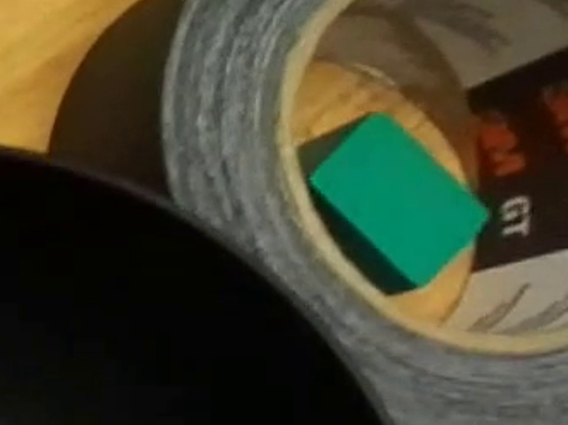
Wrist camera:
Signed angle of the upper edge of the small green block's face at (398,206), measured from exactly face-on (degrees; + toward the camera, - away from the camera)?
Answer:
-16
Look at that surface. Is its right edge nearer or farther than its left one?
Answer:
Farther
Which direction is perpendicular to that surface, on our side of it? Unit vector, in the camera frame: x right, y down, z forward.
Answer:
(0.56, -0.22, -0.80)
